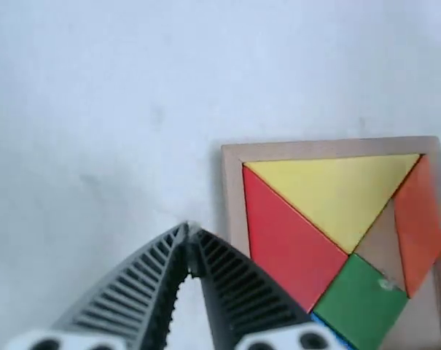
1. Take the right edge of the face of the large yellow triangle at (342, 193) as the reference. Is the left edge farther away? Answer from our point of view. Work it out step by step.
Normal (right, down, forward): x=0.12, y=-0.18, z=-0.98
Result: No.
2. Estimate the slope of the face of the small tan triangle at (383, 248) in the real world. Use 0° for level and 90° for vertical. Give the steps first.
Normal (right, down, forward): x=0.14, y=-0.15, z=-0.98
Up: x=0.14, y=-0.16, z=-0.98
Result: 1 degree.
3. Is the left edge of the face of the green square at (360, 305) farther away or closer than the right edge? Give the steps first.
Normal (right, down, forward): x=0.12, y=-0.14, z=-0.98
Result: Closer.
